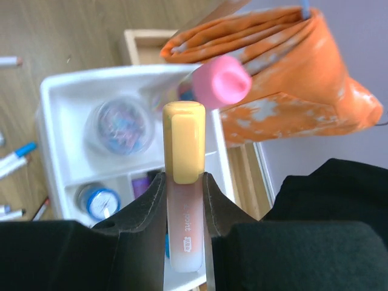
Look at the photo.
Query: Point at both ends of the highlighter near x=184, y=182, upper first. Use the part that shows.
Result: x=185, y=101 and x=183, y=272
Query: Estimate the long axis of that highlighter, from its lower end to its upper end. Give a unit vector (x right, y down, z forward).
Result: [0.02, -0.96, -0.30]
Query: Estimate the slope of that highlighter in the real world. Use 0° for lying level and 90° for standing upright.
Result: 19 degrees
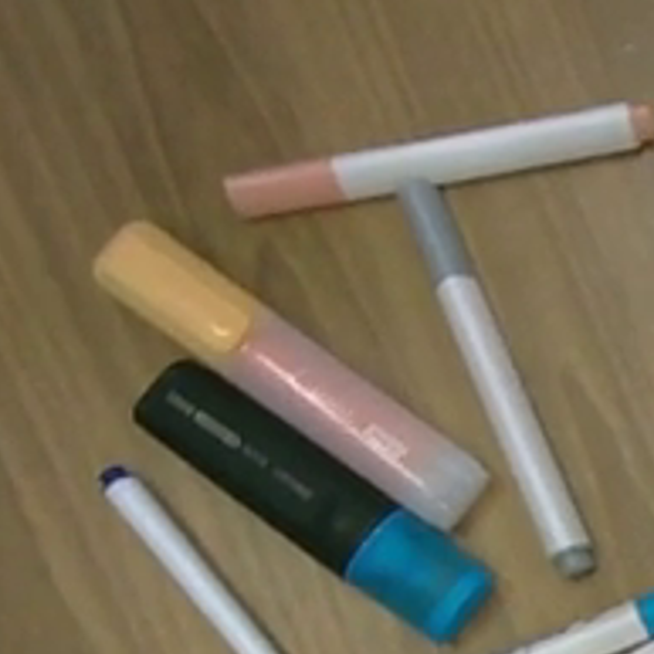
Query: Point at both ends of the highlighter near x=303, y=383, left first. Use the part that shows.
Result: x=107, y=244 and x=471, y=502
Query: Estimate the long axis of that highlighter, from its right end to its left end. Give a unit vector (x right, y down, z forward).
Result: [-0.75, -0.56, 0.36]
